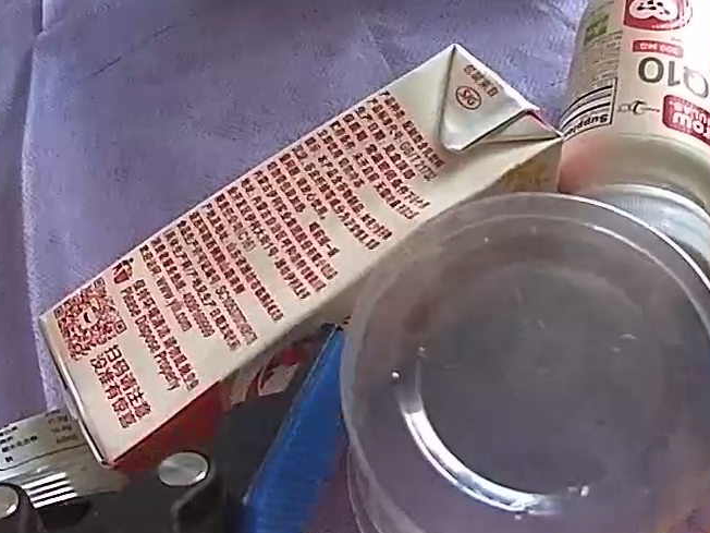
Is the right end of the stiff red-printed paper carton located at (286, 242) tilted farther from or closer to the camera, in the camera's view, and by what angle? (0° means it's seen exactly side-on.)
farther by 6 degrees

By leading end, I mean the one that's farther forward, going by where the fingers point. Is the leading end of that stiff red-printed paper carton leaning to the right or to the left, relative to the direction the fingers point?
right

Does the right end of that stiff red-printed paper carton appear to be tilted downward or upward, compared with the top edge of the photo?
up

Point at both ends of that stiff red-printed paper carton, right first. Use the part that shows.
(524, 83) and (59, 406)

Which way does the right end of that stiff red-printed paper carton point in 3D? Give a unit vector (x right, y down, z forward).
x=0.81, y=-0.57, z=0.14

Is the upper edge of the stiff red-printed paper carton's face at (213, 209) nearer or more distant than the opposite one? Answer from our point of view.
more distant

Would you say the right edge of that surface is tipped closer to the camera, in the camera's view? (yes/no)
yes

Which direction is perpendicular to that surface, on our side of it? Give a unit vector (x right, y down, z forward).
x=-0.14, y=-0.42, z=-0.89

